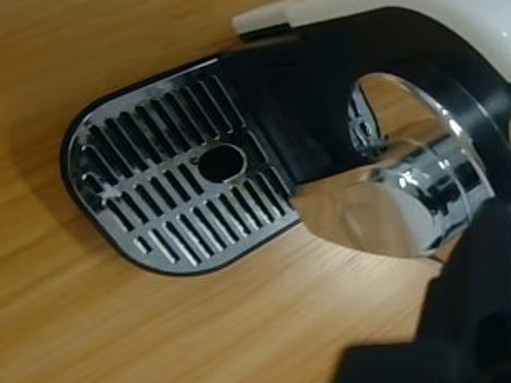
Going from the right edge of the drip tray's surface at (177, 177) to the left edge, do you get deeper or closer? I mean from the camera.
Closer

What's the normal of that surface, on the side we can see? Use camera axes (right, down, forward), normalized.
x=0.32, y=0.15, z=-0.94

